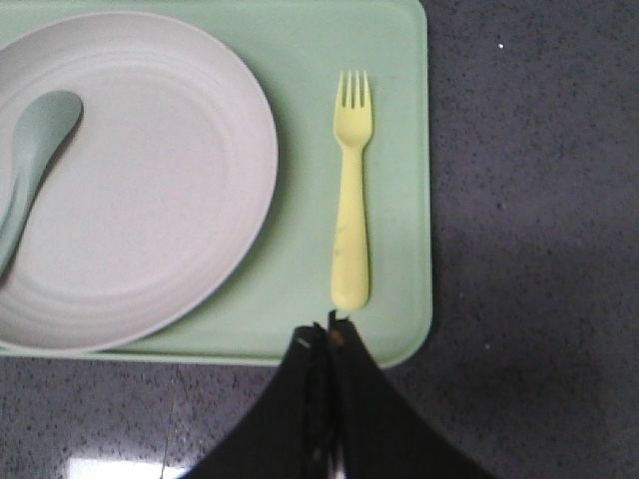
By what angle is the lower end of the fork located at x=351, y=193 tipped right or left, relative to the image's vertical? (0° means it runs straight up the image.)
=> left by 1 deg
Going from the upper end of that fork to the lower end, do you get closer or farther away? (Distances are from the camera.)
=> closer
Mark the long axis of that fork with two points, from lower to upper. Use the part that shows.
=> x=350, y=309 and x=352, y=71
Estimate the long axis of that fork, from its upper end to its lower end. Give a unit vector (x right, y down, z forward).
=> [-0.03, 0.94, -0.33]
